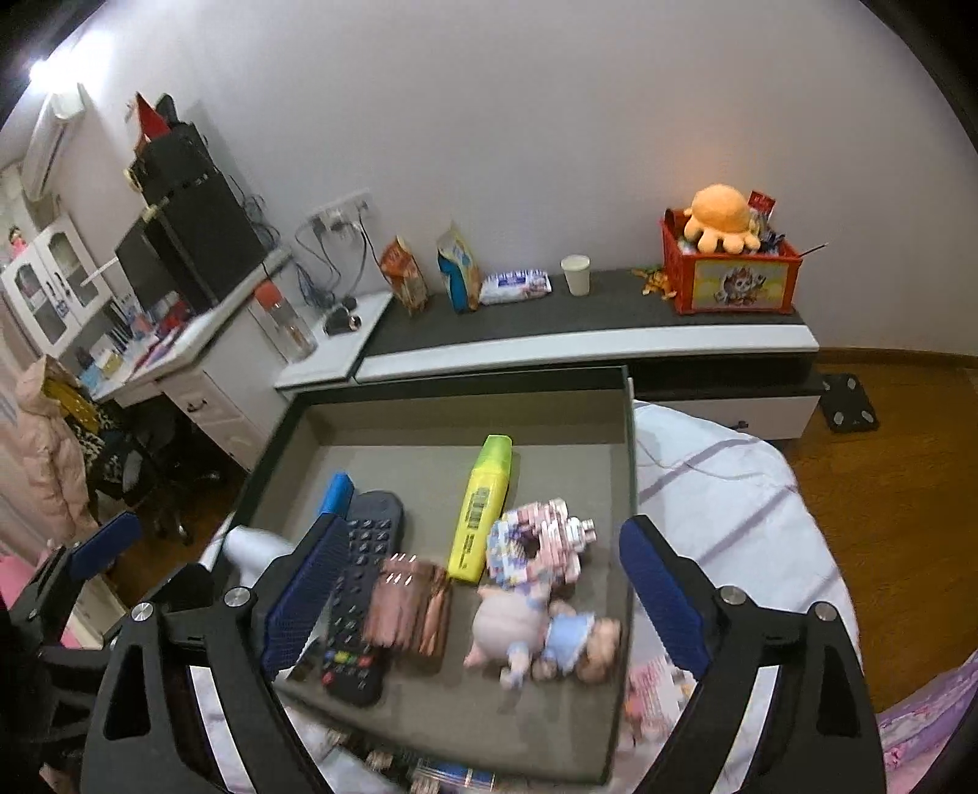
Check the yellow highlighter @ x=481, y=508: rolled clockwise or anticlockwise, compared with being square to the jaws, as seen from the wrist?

Clockwise

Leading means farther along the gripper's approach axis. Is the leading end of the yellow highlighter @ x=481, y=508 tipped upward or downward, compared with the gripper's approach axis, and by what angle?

Up by 44 degrees

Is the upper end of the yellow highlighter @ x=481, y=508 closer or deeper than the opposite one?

Deeper

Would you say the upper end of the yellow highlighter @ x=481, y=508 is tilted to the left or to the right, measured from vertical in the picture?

Right

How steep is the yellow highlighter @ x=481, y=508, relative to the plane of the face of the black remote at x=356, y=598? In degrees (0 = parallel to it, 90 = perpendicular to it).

0 degrees

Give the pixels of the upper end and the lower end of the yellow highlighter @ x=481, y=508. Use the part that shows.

x=503, y=434 and x=458, y=582

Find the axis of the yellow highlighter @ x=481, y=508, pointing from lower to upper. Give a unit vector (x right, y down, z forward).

(0.27, -0.79, 0.55)

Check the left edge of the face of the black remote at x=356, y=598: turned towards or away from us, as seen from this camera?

Away

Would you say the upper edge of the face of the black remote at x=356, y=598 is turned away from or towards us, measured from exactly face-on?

Away

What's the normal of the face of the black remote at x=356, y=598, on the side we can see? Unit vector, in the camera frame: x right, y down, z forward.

(-0.28, -0.62, -0.73)

